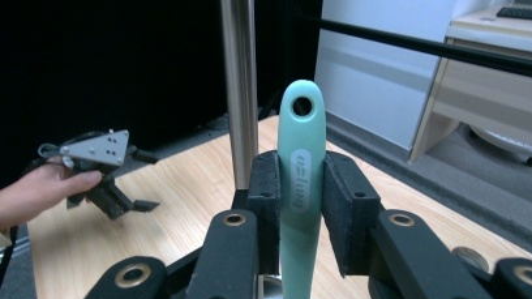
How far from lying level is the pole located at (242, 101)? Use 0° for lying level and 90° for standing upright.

86 degrees.

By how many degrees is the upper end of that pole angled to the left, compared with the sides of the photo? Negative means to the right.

1

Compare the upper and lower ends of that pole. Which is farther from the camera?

Lower.

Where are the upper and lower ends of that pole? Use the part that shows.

(240, 0) and (244, 192)

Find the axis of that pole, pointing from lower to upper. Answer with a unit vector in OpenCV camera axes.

x=0.02, y=-0.87, z=-0.50

